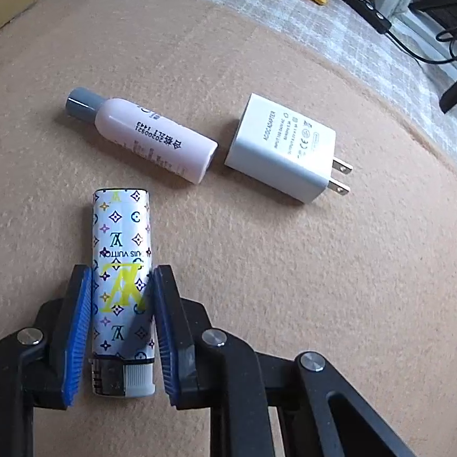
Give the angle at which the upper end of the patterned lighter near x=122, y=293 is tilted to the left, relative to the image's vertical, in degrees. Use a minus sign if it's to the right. 0
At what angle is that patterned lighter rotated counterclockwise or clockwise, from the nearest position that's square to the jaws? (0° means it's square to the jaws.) 0 degrees.
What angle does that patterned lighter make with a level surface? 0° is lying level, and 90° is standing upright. 3 degrees.
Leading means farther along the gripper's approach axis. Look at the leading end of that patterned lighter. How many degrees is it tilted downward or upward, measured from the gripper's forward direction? Up by 54 degrees.
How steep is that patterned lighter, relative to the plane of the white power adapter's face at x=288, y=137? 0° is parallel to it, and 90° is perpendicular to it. 3 degrees.
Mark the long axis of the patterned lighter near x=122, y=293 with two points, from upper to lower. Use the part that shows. x=121, y=189 and x=122, y=397
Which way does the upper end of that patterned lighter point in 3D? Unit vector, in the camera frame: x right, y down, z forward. [-0.10, -0.97, 0.23]
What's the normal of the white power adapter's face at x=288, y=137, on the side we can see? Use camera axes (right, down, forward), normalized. [0.25, -0.30, -0.92]
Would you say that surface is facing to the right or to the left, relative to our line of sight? Right.
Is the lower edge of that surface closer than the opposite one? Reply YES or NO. YES
